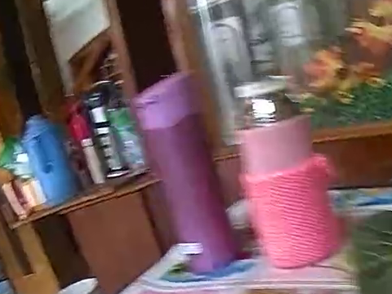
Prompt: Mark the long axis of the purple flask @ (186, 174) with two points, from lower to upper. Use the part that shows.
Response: (223, 267) and (152, 82)

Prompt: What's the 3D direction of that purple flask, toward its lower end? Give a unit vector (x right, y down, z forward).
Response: x=0.36, y=0.93, z=0.08

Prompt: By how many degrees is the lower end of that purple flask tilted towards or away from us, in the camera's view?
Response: 8 degrees away

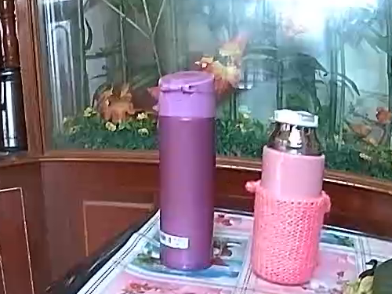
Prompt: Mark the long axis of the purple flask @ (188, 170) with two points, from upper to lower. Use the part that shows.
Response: (186, 71) and (187, 270)

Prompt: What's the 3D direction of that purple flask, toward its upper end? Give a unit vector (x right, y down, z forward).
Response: x=0.02, y=-0.99, z=-0.13

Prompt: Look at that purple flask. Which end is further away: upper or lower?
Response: lower

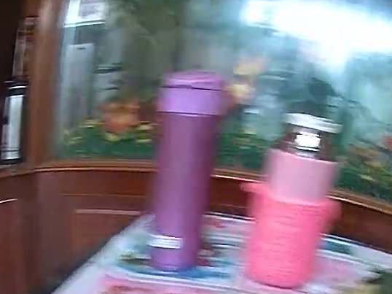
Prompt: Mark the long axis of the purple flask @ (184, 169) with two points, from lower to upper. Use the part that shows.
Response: (176, 270) and (195, 71)

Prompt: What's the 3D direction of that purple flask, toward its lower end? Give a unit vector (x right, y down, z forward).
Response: x=-0.08, y=0.99, z=0.09

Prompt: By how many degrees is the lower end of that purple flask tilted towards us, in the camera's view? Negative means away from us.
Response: -8

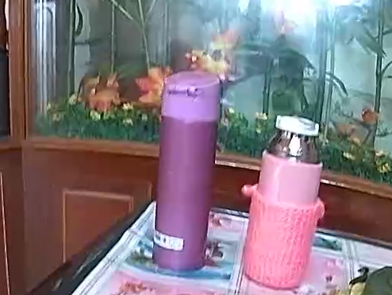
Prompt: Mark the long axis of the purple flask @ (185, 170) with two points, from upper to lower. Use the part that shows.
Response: (194, 71) and (173, 270)

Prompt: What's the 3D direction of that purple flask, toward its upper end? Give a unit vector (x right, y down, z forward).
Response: x=0.12, y=-0.98, z=-0.14

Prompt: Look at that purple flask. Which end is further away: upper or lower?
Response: lower

